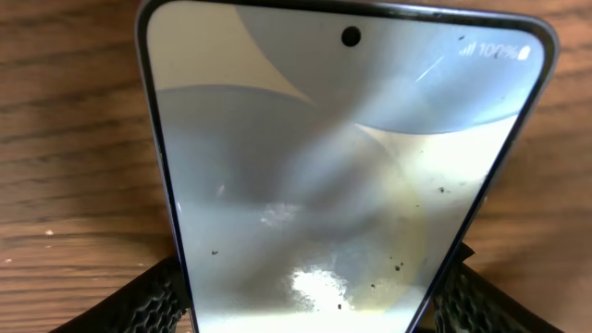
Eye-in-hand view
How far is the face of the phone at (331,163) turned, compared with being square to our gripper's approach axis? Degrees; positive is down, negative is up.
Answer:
4
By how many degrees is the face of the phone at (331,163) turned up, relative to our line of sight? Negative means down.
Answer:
-29
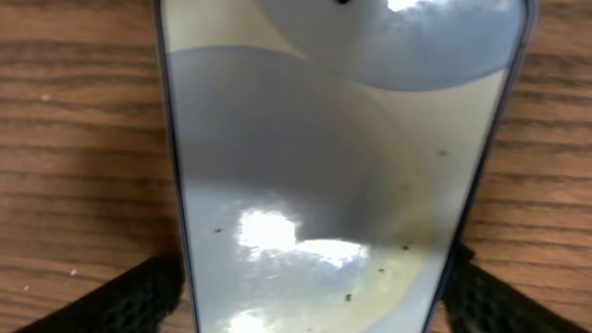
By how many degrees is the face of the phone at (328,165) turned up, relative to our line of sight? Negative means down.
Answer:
-22
